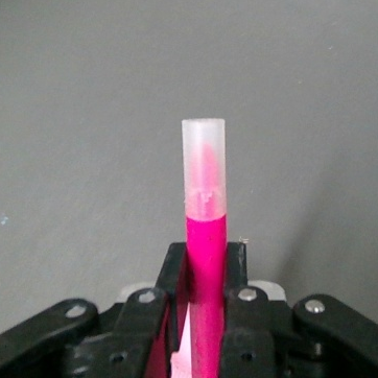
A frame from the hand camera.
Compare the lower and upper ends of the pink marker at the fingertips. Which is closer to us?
upper
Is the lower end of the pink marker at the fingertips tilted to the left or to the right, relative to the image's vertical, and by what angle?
1° right
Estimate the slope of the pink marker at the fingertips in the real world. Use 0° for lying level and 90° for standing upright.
19°
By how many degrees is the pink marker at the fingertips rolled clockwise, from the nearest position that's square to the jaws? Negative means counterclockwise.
0
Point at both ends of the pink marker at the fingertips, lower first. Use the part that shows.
(208, 377) and (203, 119)
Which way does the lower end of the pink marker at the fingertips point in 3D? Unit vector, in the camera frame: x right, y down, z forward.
[0.03, 0.98, 0.18]
